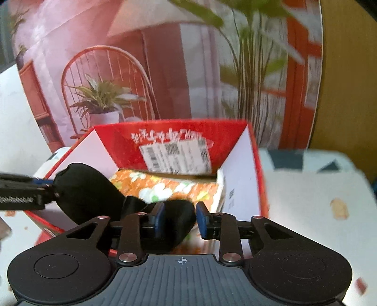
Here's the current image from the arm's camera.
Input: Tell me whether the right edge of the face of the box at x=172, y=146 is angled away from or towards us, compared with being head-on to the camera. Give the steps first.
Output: Normal (right, down, forward): (-0.20, 0.53, -0.82)
Result: towards
